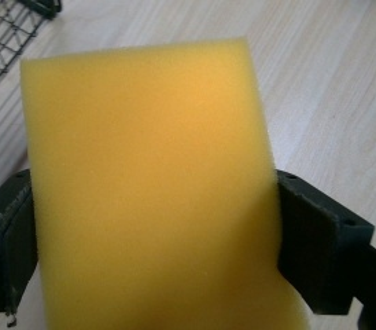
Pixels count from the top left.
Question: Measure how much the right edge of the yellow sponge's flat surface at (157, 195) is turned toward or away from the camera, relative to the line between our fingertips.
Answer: 3 degrees away from the camera

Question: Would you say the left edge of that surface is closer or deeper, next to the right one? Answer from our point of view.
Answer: closer

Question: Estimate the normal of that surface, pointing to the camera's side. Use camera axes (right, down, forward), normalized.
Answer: [0.25, -0.07, -0.97]

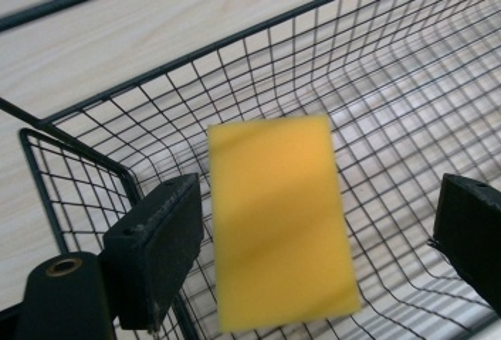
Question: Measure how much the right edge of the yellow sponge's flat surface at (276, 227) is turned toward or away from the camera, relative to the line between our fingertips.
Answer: 0 degrees

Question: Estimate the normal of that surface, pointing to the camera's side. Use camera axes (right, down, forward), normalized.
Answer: [-0.13, -0.27, -0.96]

